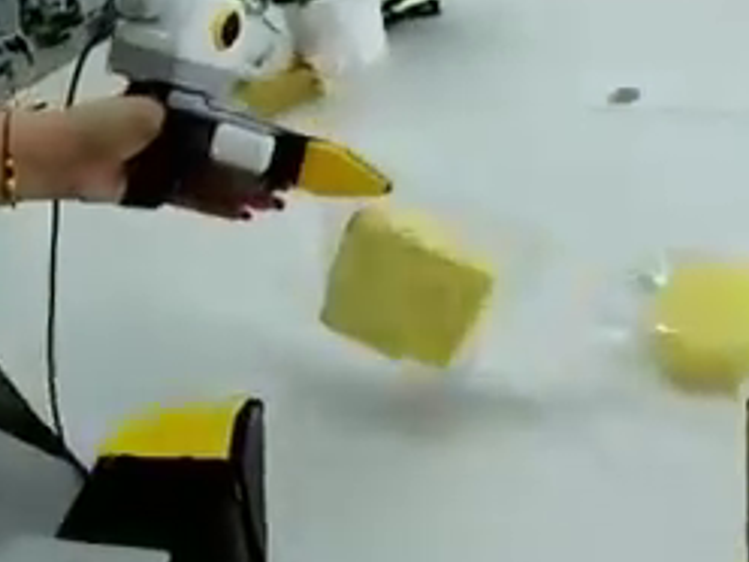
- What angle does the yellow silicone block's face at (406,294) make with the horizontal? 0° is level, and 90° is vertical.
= 74 deg
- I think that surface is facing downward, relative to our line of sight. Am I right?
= yes
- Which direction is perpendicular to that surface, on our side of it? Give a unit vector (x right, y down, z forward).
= [-0.24, 0.44, -0.86]
